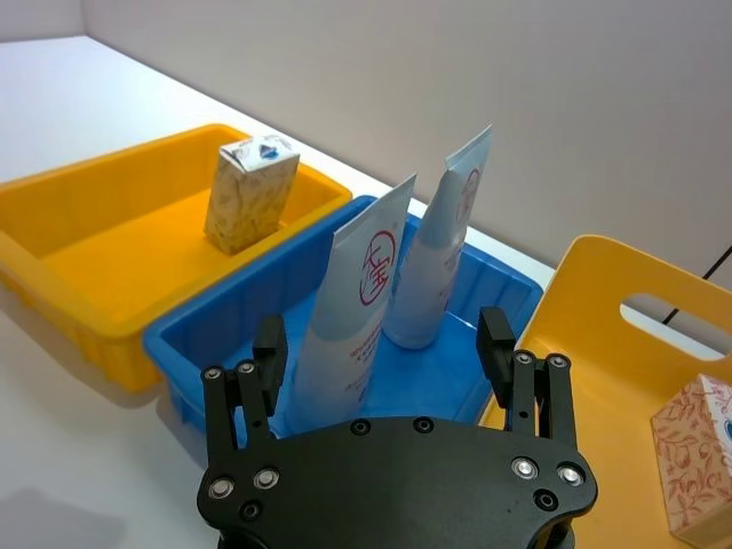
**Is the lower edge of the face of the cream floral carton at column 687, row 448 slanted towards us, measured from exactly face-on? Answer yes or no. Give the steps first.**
Normal (right, down, forward): (-0.92, -0.39, 0.09)
Result: yes

